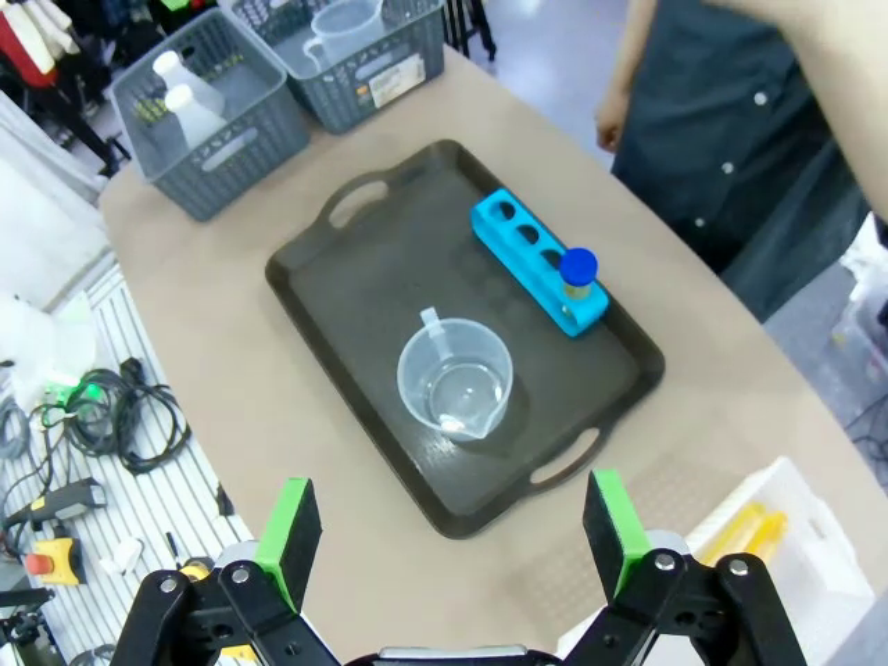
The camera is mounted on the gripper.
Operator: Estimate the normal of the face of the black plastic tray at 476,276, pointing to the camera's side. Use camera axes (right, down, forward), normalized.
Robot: x=-0.13, y=-0.31, z=-0.94
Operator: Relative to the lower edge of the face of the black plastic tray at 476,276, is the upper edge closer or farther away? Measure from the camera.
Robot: Farther away
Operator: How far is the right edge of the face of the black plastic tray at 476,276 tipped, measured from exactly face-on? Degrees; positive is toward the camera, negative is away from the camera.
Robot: 4
